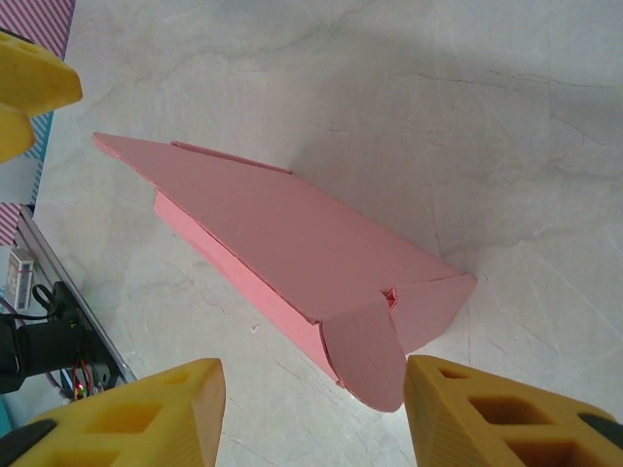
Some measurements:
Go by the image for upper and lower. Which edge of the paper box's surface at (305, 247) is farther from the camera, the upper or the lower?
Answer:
upper
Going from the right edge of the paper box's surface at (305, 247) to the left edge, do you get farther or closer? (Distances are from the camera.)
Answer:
closer
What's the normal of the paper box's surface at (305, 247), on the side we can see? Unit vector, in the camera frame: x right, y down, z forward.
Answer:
(0.38, -0.88, -0.28)
